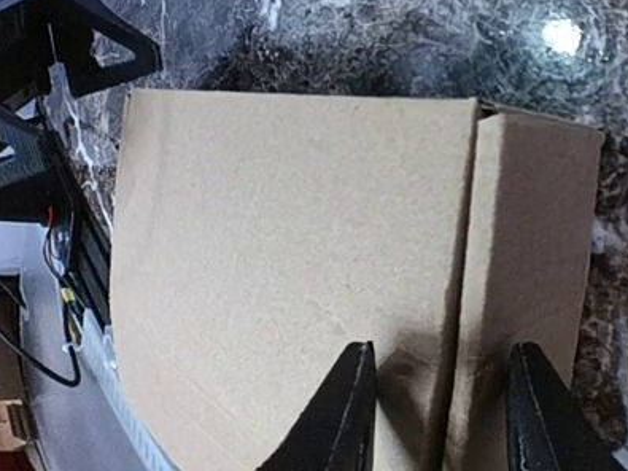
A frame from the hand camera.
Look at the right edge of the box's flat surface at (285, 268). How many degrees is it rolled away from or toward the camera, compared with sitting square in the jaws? 38° toward the camera
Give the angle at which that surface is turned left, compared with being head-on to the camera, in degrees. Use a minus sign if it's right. 55
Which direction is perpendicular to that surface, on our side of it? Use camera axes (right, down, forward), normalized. x=-0.79, y=0.04, z=-0.61
